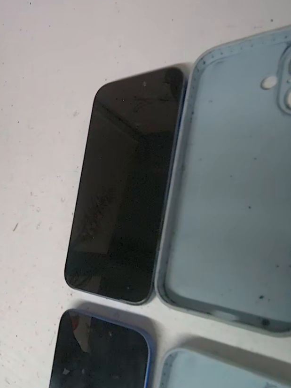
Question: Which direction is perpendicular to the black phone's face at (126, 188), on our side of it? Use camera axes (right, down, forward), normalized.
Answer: x=-0.43, y=-0.26, z=-0.86

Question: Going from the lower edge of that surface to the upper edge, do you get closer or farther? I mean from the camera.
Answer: Farther.

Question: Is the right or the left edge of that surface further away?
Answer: Left.

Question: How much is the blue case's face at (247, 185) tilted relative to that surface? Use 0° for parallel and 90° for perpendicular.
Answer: 1 degree.

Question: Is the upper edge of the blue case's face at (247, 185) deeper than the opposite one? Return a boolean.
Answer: True

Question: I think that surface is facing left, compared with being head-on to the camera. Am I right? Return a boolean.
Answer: True

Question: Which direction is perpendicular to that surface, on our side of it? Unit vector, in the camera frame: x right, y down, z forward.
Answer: x=-0.42, y=-0.28, z=-0.86

